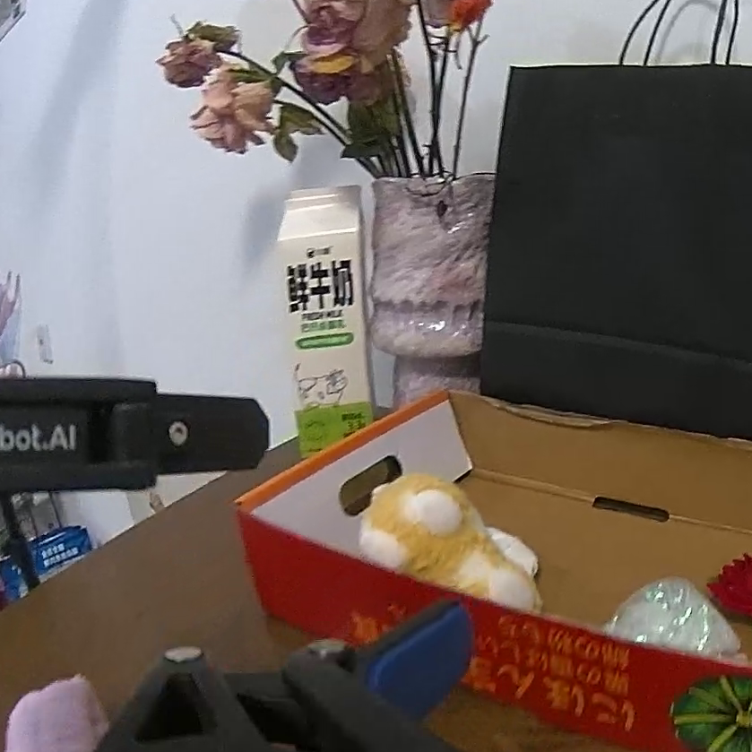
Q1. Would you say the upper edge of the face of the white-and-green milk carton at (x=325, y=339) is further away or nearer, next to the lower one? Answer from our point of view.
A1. Nearer.

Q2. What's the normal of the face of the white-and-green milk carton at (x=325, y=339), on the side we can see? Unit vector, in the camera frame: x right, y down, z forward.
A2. [-0.05, 0.27, -0.96]

